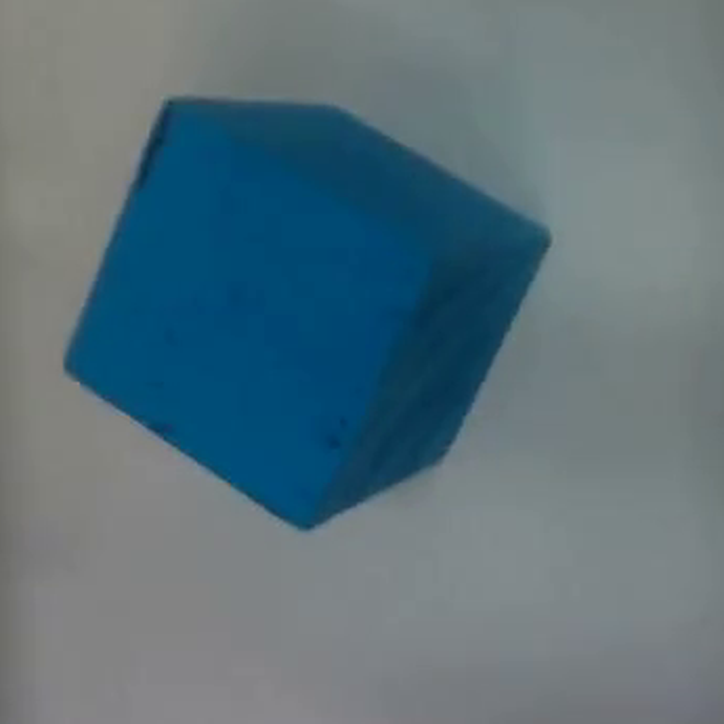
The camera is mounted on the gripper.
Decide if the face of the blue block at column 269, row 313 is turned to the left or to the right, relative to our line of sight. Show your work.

Normal (right, down, forward): [-0.38, 0.16, -0.91]
Result: Left

